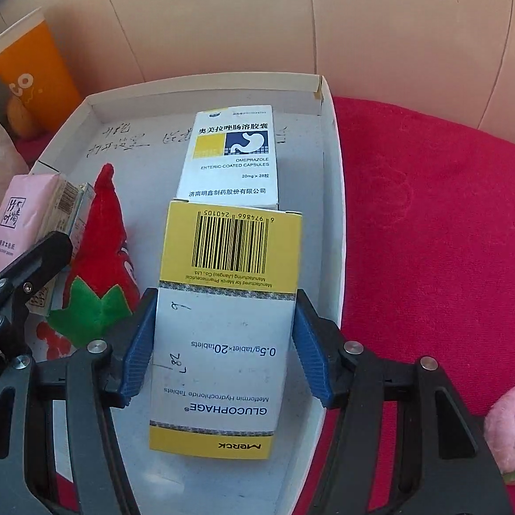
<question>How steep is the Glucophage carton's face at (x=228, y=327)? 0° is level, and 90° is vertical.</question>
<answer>22°</answer>
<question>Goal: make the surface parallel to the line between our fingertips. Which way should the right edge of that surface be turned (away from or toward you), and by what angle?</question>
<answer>Turn it 2° away from me</answer>
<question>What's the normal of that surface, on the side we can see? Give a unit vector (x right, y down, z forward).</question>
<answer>(0.09, -0.08, -0.99)</answer>
